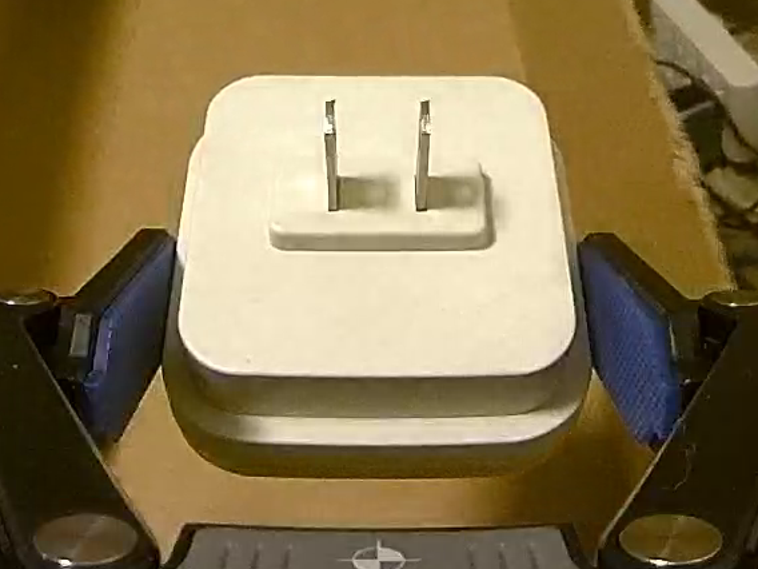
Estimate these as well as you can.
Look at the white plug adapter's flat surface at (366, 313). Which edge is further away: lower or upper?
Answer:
upper
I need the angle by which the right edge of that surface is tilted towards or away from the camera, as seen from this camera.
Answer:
towards by 1 degree
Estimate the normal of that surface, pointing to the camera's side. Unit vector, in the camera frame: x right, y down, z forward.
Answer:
[-0.01, -0.57, -0.82]
